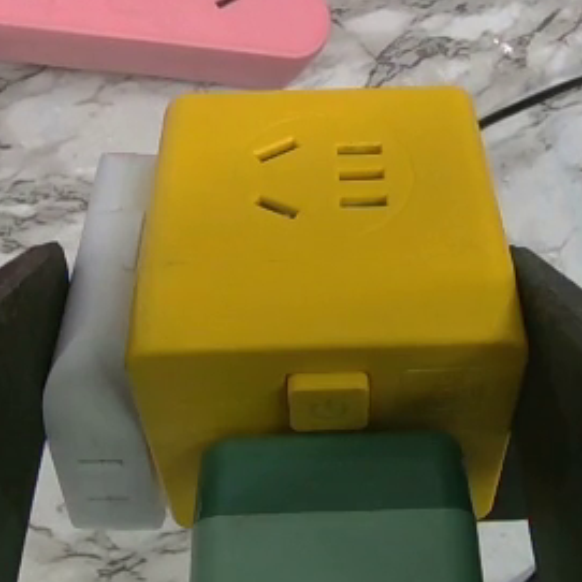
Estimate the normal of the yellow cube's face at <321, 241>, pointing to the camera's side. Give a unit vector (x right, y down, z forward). [-0.05, -0.63, -0.78]
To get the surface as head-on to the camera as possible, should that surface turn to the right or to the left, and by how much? Turn it 2 deg right.
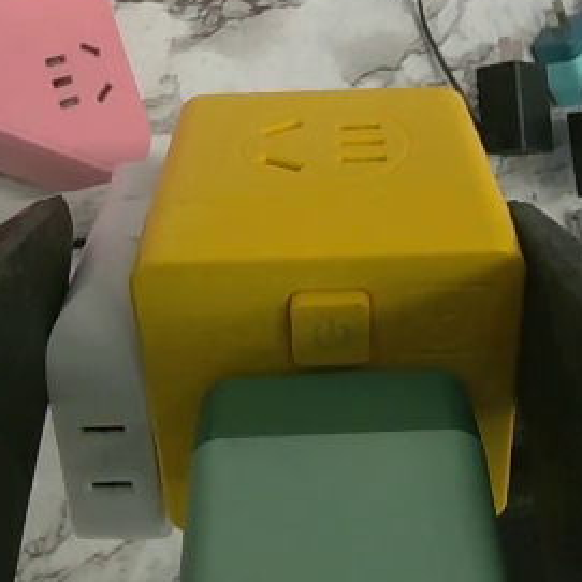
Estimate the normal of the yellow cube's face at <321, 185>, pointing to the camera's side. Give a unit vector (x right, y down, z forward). [-0.02, -0.73, -0.68]
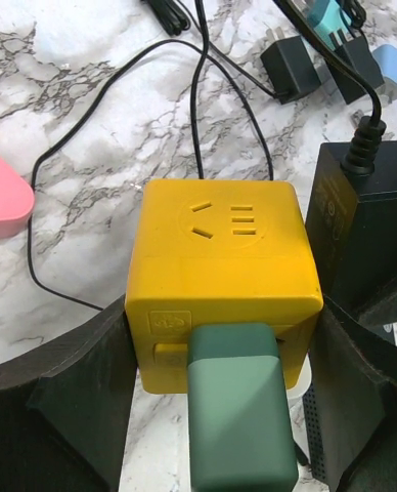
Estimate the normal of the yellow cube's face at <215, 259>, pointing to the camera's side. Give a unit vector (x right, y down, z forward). [0.00, -0.69, -0.73]
